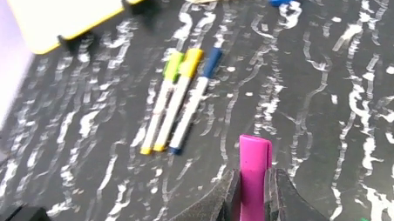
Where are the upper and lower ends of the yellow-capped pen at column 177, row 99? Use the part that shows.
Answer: column 196, row 48 and column 157, row 151
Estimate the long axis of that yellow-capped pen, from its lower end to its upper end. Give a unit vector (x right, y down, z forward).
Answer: [0.33, -0.92, 0.23]
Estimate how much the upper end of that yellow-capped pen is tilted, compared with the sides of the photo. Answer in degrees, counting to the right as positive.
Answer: 20
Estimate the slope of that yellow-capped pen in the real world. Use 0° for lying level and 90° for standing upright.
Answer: 0°
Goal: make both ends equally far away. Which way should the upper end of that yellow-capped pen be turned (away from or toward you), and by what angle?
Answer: Turn it toward me by 14°
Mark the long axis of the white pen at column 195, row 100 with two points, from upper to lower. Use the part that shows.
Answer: column 218, row 47 and column 172, row 152
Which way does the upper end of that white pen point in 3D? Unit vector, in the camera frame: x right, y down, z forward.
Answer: [0.40, -0.91, 0.14]
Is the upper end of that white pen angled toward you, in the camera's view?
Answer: Nope
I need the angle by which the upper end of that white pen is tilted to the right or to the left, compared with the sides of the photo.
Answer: To the right by 24°
